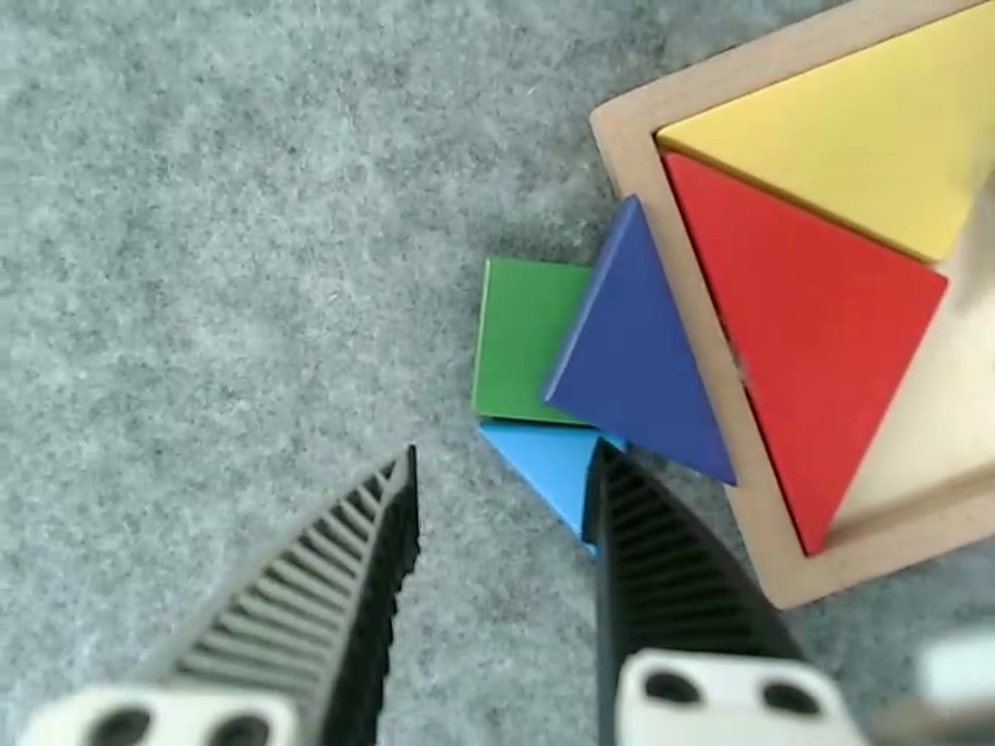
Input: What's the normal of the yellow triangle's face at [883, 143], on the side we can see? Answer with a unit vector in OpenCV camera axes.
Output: x=-0.09, y=0.15, z=-0.98
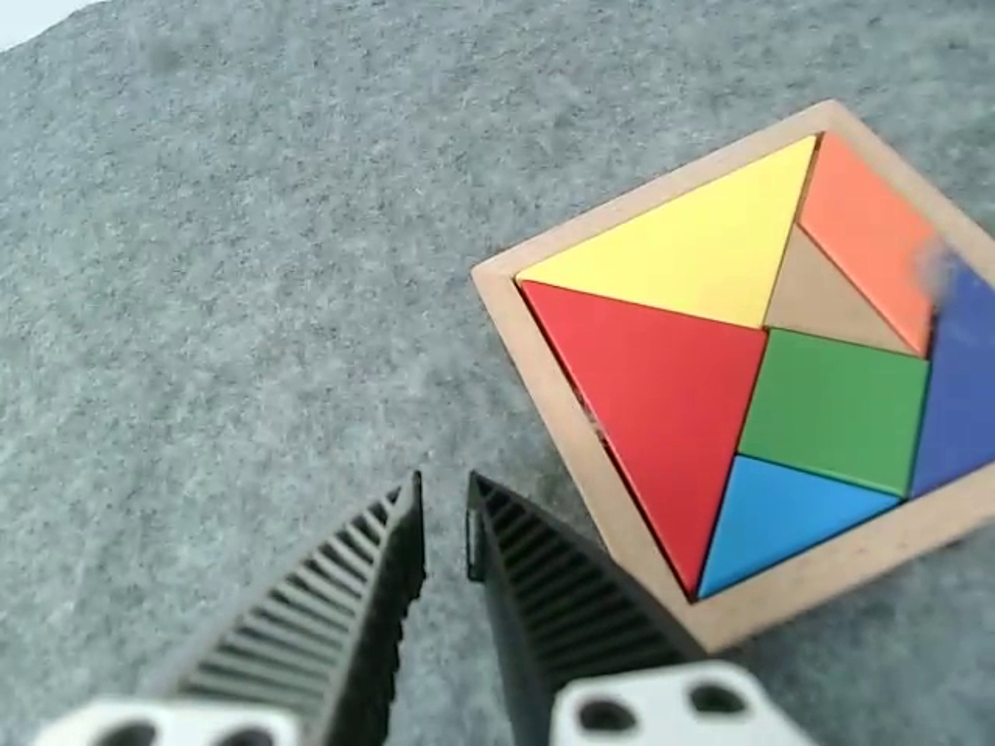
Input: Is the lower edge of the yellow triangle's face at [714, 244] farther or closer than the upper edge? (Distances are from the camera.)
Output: closer
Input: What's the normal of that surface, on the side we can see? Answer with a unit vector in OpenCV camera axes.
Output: x=-0.19, y=-0.43, z=-0.88
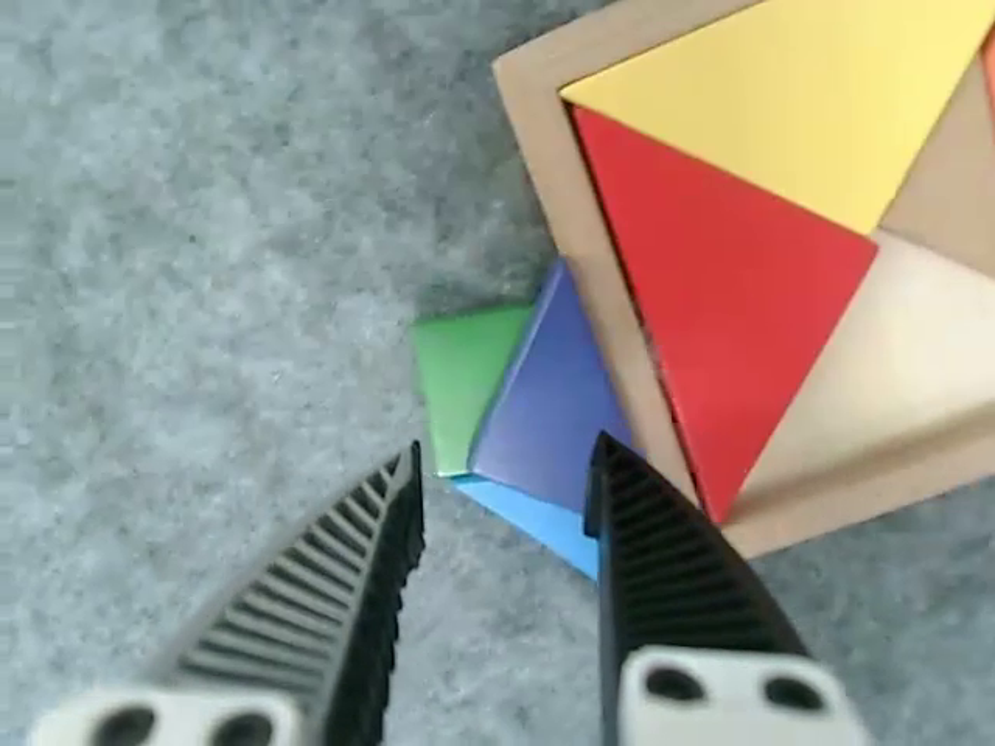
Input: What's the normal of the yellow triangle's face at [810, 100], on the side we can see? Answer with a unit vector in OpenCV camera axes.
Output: x=-0.08, y=0.34, z=-0.94
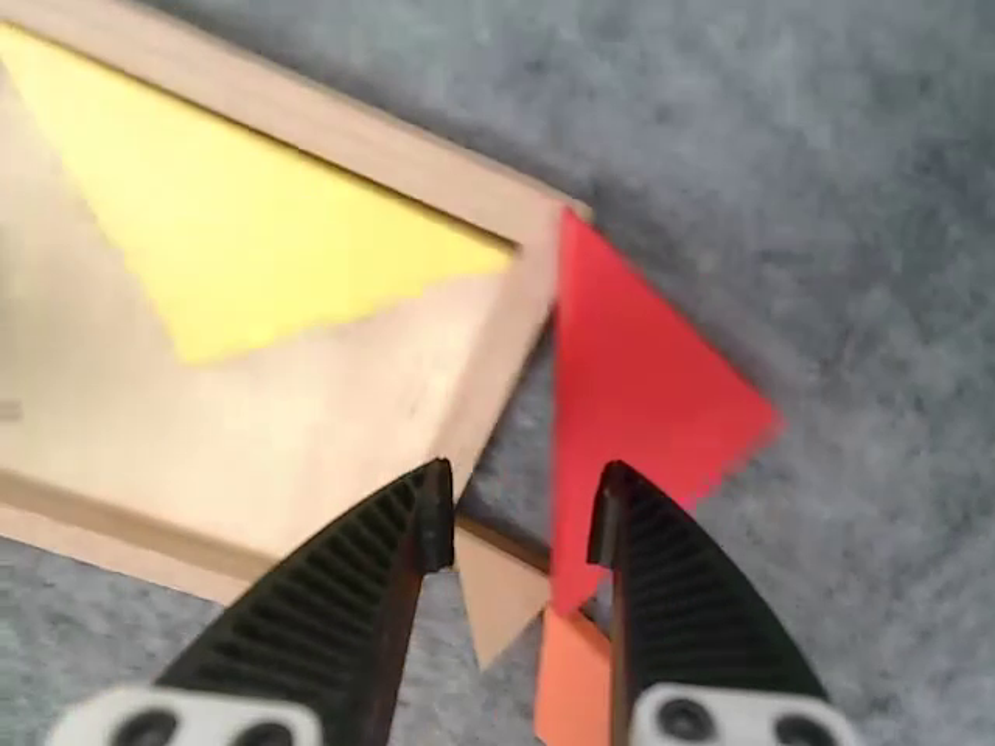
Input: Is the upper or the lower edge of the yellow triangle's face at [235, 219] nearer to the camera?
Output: the upper edge
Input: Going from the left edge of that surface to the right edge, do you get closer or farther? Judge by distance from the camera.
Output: closer
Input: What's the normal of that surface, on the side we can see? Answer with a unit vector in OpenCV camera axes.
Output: x=-0.07, y=0.47, z=-0.88
